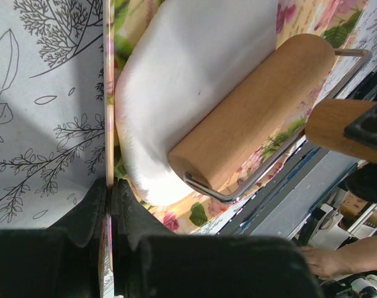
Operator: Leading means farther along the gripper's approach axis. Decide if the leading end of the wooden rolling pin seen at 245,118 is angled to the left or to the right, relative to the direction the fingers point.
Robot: right
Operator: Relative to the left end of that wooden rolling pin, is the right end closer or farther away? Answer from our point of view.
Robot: farther away
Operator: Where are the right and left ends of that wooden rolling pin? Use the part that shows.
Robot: 325,40 and 182,179
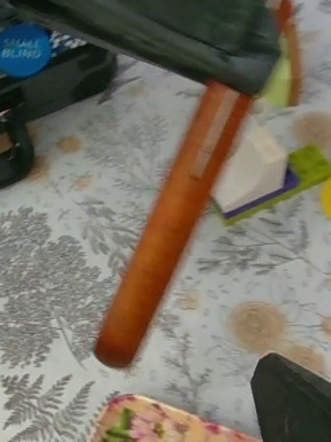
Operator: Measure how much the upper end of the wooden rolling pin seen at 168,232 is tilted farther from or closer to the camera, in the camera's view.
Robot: closer by 1 degree
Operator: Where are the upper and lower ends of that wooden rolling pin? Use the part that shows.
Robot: 233,89 and 108,366
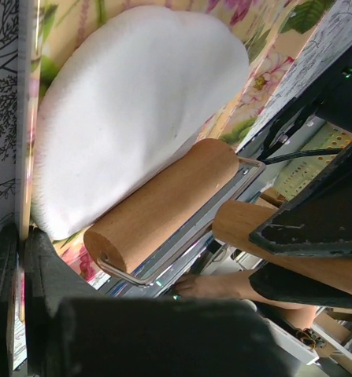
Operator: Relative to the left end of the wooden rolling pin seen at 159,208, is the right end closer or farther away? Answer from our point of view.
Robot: farther away
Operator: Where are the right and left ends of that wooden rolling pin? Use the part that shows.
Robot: 229,147 and 96,262
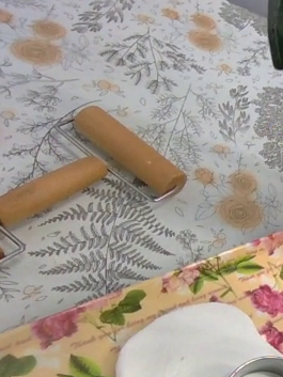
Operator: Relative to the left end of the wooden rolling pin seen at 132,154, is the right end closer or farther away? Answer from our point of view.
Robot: closer
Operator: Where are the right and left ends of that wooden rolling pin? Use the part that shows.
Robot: 179,190 and 78,112
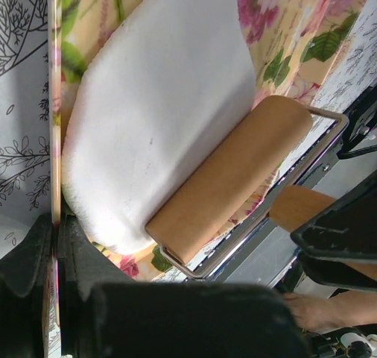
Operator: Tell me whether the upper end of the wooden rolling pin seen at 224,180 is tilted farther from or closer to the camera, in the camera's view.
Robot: farther
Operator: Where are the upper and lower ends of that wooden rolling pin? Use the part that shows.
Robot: 293,100 and 165,249
